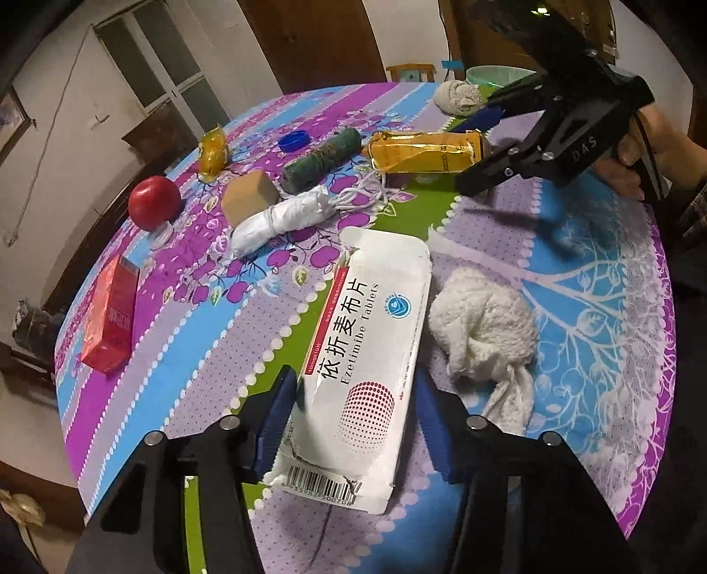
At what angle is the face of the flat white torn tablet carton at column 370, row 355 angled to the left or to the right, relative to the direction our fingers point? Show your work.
Normal (right, down, forward): [-0.01, -0.48, -0.88]
Fingers: [-0.01, -0.21, 0.98]
Result: Left by 2°.

